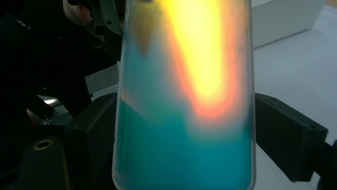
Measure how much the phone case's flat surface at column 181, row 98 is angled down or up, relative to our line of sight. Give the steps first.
Normal (right, down, forward): x=0.00, y=-0.12, z=-0.99
Result: 6 deg up
